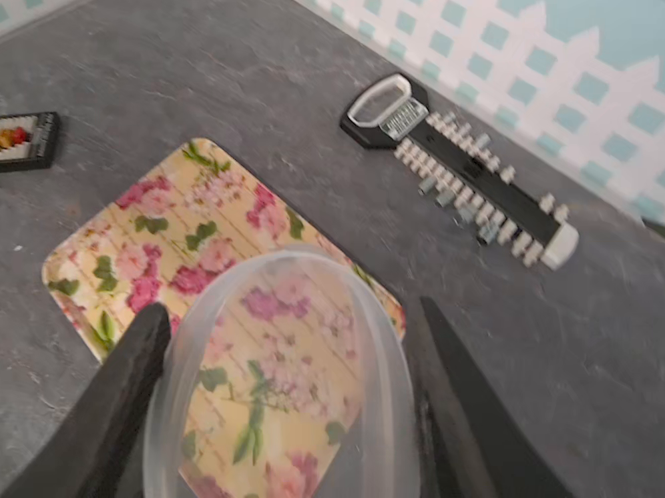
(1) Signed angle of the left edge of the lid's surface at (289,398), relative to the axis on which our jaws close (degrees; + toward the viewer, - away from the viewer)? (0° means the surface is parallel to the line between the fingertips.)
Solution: -2
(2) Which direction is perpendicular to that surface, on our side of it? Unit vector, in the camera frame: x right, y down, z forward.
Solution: (0.06, -0.30, -0.95)
